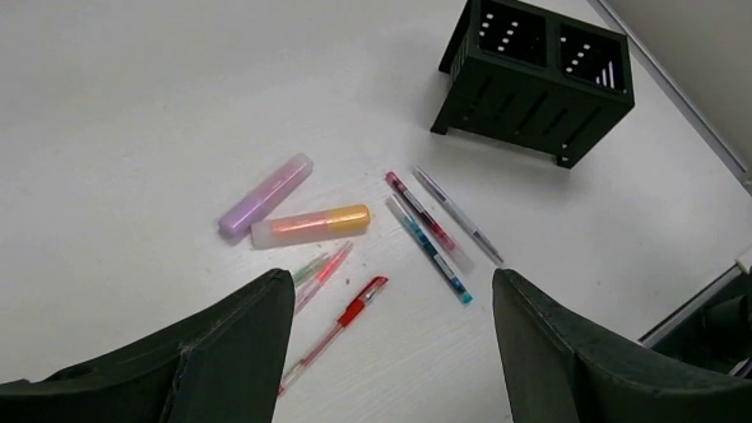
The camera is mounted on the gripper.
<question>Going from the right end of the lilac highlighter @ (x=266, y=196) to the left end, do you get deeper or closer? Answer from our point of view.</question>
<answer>Closer.</answer>
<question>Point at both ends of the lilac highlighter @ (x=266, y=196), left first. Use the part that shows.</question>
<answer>(x=221, y=234) and (x=310, y=159)</answer>
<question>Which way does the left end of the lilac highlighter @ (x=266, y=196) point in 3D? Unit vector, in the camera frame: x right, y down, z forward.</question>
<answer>(-0.63, 0.63, -0.45)</answer>
